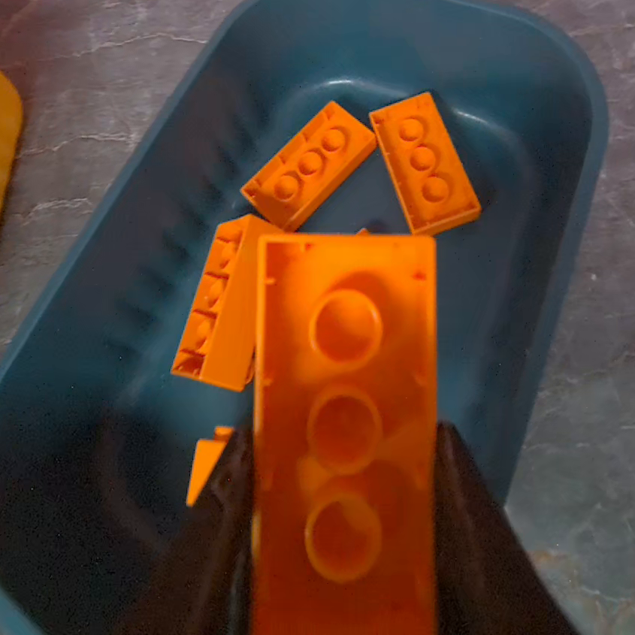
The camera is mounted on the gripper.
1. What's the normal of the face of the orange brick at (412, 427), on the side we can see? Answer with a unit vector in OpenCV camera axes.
[0.03, 0.06, -1.00]
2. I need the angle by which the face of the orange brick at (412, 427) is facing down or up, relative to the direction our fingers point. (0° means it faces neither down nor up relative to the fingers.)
up by 39°
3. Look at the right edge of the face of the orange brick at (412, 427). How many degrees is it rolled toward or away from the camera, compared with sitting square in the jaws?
away from the camera by 3°
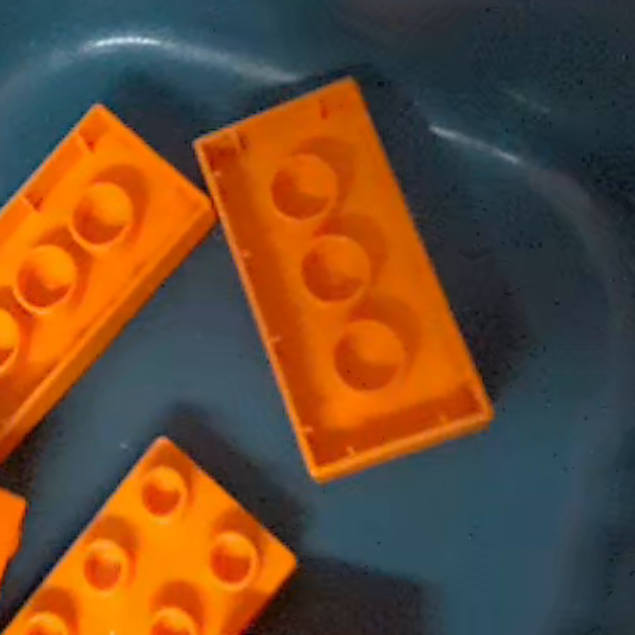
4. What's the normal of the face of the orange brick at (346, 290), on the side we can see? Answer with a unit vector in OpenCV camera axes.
[-0.12, -0.17, -0.98]
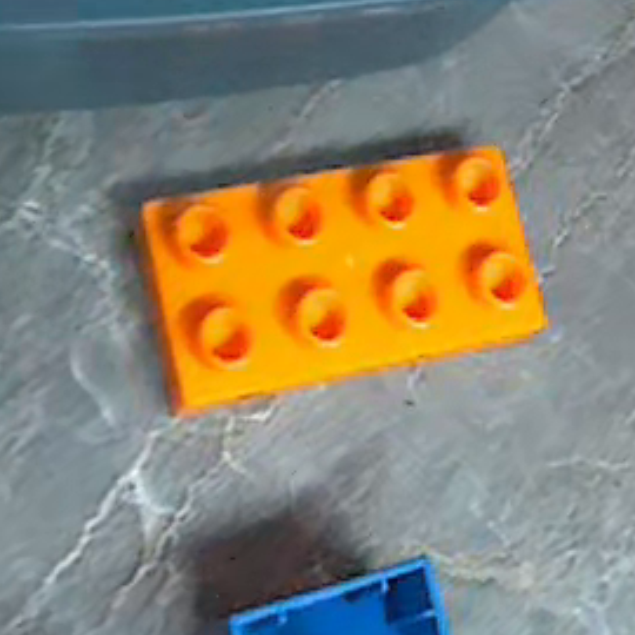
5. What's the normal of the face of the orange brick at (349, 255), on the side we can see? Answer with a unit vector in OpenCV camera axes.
[0.25, -0.25, -0.94]
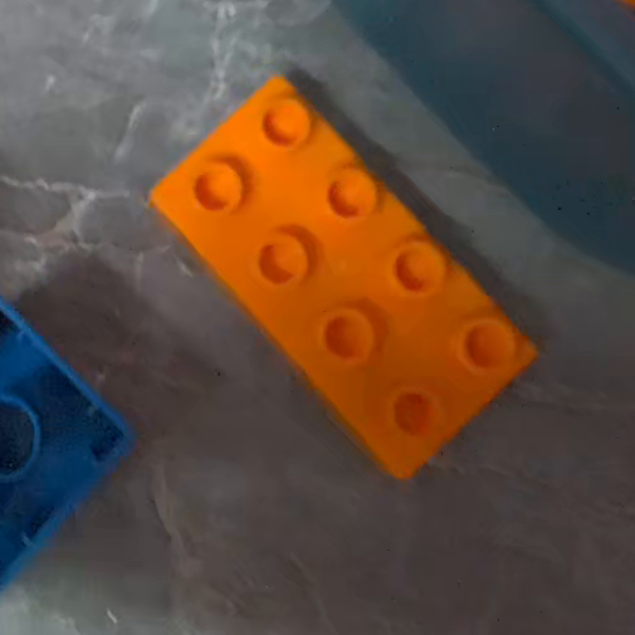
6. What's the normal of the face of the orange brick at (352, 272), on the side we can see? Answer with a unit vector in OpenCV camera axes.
[0.27, -0.08, -0.96]
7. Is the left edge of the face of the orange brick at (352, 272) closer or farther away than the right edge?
closer
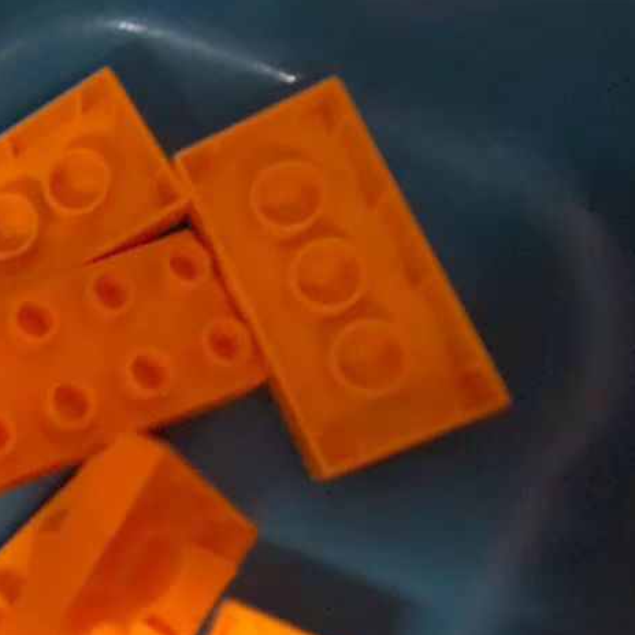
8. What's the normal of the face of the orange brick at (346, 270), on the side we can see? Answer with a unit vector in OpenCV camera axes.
[0.07, -0.20, -0.98]
